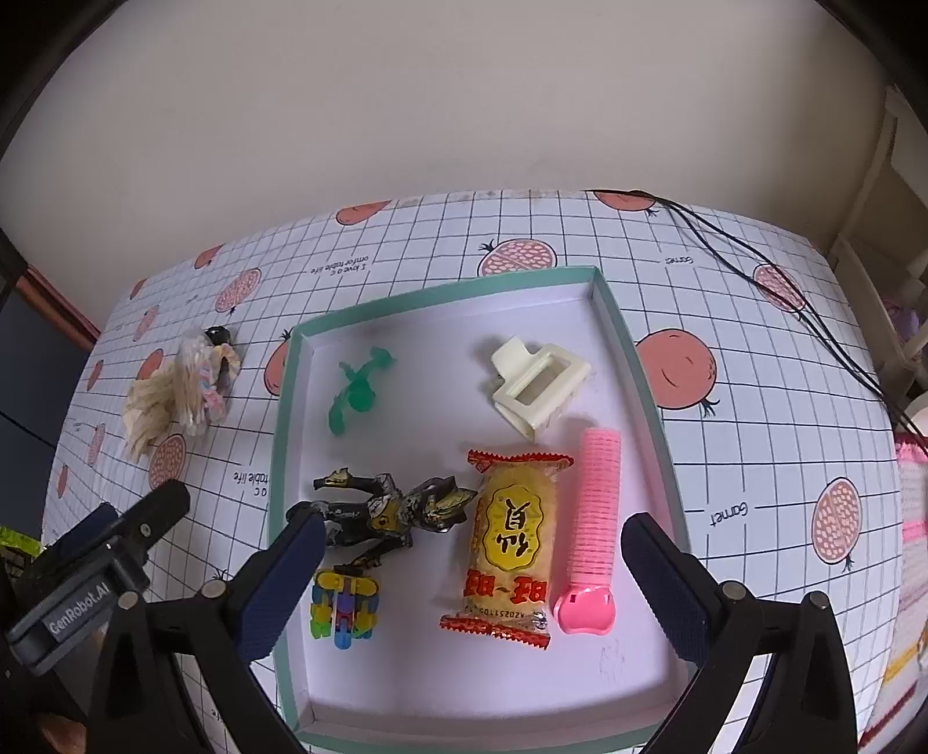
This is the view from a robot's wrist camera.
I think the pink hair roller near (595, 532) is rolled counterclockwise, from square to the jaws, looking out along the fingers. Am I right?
no

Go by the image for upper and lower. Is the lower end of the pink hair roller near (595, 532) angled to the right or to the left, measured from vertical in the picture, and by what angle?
5° left

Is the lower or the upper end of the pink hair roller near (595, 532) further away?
upper

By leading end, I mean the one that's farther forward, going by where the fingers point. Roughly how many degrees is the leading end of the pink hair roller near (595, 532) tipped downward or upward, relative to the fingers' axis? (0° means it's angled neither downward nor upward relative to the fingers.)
50° up

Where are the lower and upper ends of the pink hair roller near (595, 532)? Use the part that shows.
(581, 635) and (600, 427)

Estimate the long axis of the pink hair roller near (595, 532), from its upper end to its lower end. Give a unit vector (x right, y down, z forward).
x=-0.17, y=0.85, z=-0.50

